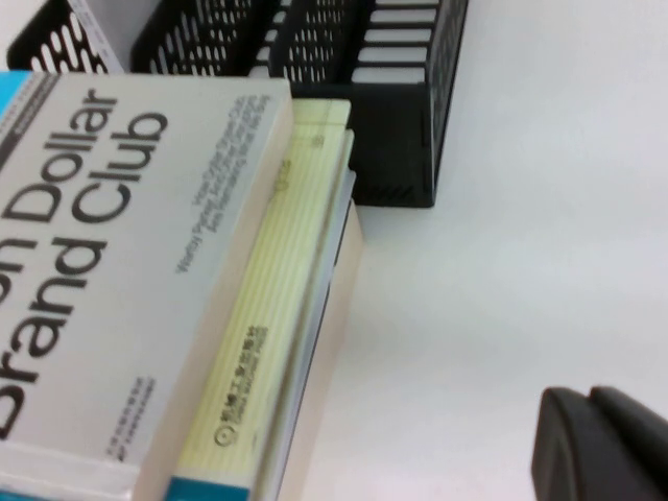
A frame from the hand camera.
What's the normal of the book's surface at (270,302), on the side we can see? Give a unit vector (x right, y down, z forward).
[-0.08, -0.58, -0.81]
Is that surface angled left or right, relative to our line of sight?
Left.
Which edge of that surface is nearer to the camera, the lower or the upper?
Lower.
